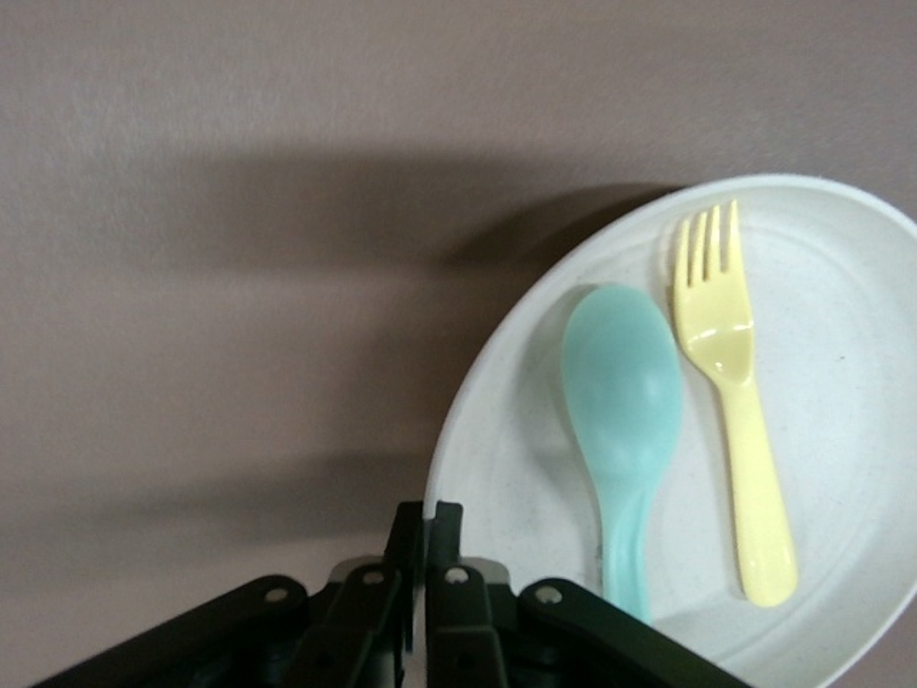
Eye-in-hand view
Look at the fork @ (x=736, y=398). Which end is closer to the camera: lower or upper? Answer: Upper.
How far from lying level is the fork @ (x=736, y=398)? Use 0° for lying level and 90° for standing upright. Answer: 1 deg.
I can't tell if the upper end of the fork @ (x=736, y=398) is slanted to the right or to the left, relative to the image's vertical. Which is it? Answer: Left.
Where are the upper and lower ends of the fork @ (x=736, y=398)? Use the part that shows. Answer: (x=695, y=211) and (x=780, y=605)
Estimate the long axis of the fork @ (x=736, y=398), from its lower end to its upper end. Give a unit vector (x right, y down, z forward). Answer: x=-0.34, y=-0.90, z=-0.28
